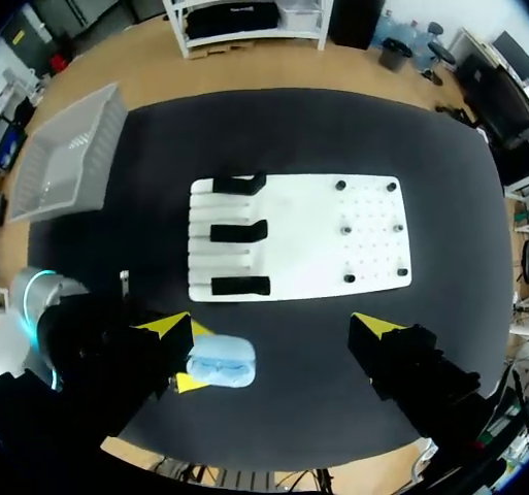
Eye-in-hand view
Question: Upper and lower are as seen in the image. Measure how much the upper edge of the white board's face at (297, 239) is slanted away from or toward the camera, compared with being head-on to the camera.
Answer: away by 9 degrees

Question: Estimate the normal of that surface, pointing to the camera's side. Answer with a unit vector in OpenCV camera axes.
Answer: (-0.04, -0.12, -0.99)

